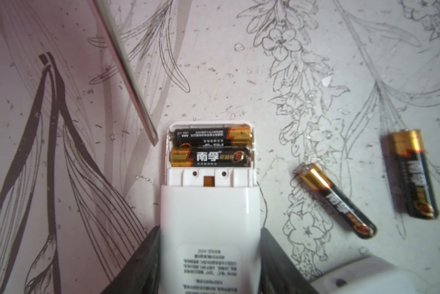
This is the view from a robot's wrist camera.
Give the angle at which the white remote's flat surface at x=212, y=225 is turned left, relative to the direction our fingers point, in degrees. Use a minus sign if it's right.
5
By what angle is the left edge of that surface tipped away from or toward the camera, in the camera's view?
2 degrees away.
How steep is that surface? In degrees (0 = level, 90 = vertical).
5 degrees.
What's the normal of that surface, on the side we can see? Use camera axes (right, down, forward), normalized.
(0.01, -0.15, -0.99)
